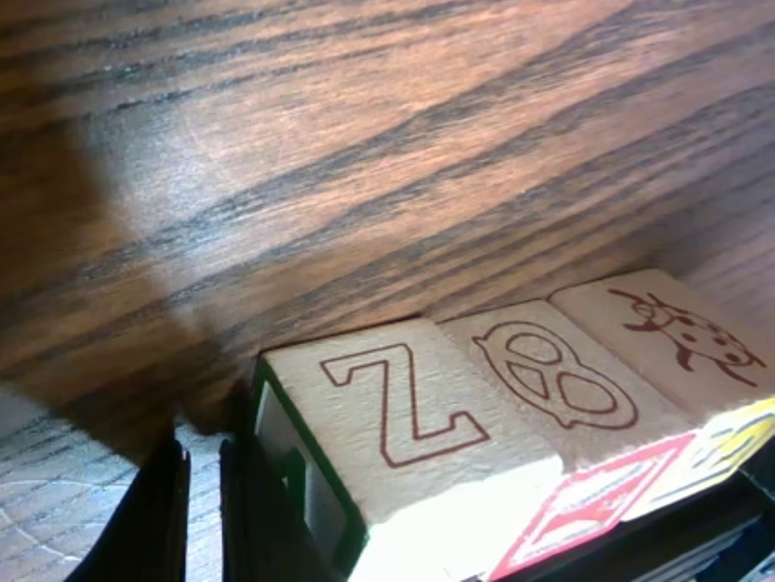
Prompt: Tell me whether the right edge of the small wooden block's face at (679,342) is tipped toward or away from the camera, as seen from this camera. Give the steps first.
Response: Normal (right, down, forward): (0.25, -0.76, -0.59)
Result: away from the camera

